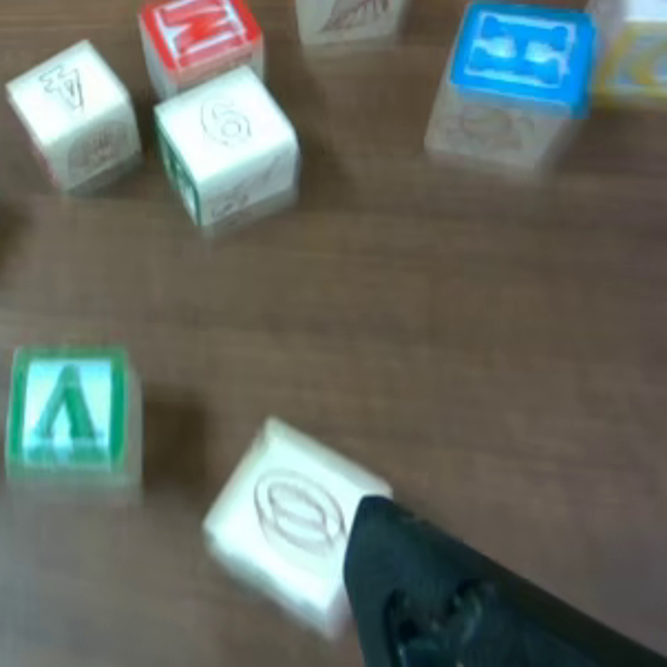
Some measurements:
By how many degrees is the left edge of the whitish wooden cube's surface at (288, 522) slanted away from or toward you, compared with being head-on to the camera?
2° toward me.
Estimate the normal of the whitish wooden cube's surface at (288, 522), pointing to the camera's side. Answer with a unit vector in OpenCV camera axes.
x=0.08, y=-0.28, z=-0.96
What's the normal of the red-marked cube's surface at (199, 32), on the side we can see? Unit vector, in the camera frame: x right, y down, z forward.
x=0.10, y=-0.33, z=-0.94
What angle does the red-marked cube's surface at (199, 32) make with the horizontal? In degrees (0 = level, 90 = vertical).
1°.
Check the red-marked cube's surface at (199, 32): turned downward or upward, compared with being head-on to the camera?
Upward.
